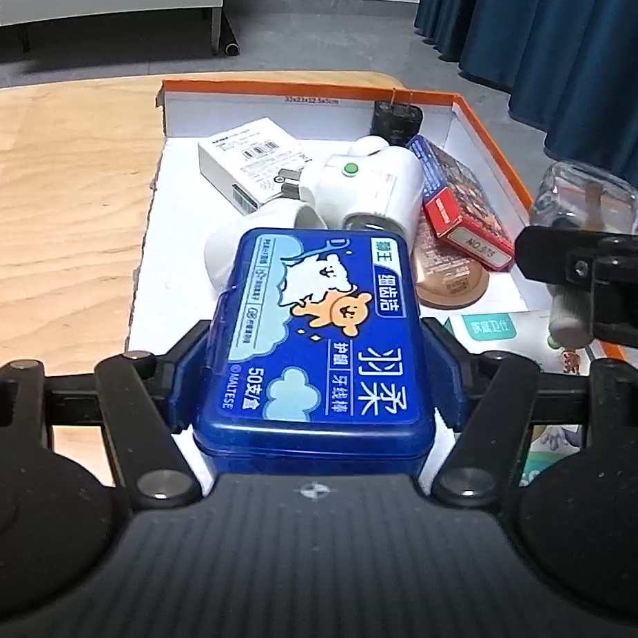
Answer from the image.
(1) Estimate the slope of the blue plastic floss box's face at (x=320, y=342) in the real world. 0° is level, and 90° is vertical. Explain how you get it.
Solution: Normal (right, down, forward): [0.00, -0.72, -0.69]
Up: [0.09, -0.60, -0.79]
Result: 10 degrees
